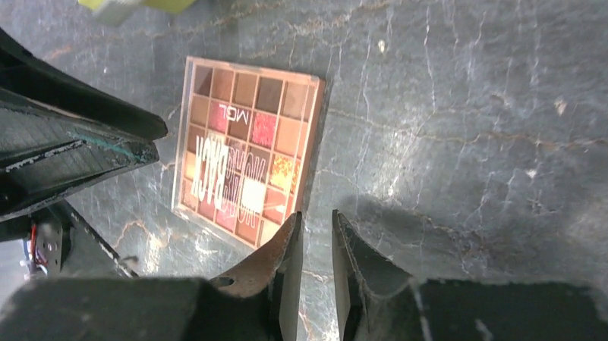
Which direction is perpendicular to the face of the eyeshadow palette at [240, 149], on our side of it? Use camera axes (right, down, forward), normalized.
(-0.63, 0.07, -0.77)
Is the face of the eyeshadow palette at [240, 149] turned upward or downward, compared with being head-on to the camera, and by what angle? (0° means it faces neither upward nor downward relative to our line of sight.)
Down by 2°
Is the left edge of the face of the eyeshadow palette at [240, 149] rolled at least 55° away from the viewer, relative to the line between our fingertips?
No
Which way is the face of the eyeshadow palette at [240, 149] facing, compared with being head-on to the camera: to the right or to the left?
Left
